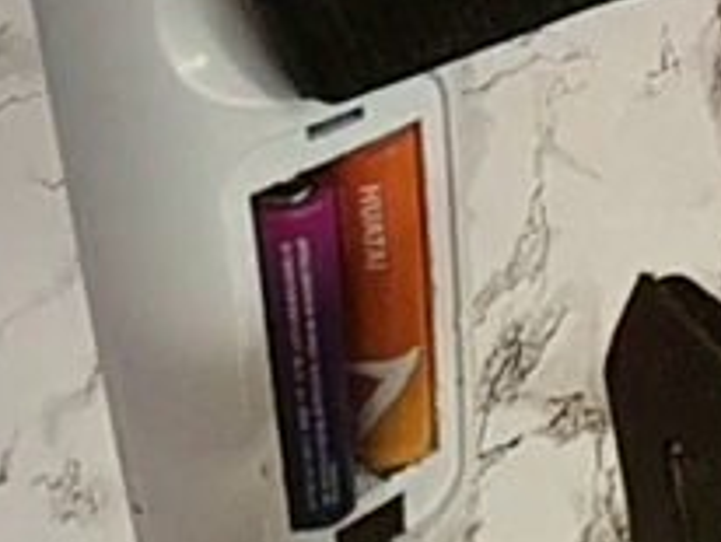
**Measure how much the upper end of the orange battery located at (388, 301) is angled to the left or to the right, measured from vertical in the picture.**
Left by 4°

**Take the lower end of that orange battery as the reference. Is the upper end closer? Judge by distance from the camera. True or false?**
True

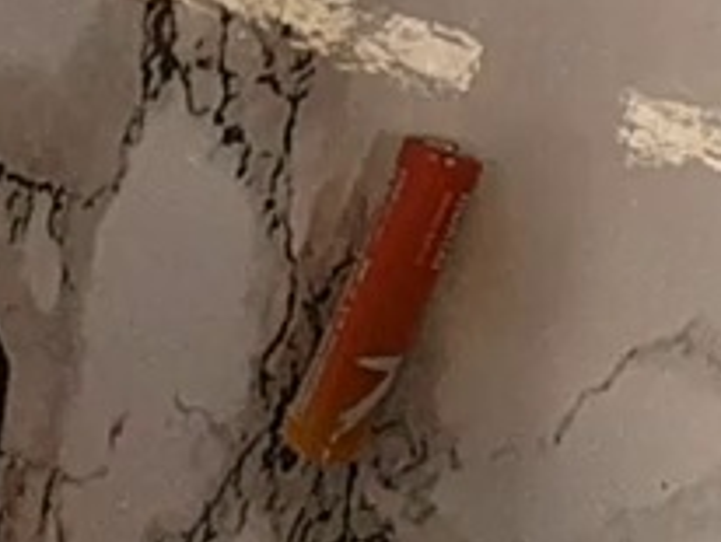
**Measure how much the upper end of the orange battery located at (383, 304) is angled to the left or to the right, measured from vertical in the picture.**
Right by 23°

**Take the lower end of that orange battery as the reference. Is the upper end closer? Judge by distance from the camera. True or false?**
True

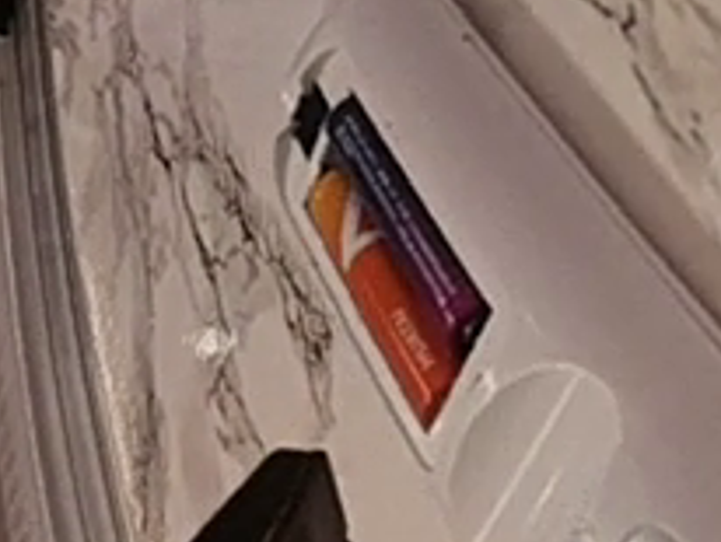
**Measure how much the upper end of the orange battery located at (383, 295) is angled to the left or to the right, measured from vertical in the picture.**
Left by 29°

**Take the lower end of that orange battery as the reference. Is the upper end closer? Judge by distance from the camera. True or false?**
False

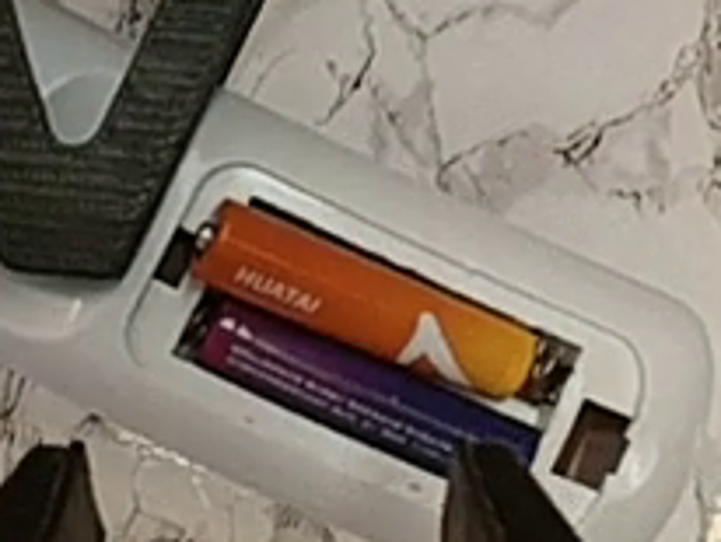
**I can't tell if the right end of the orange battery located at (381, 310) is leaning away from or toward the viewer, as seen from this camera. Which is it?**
Away

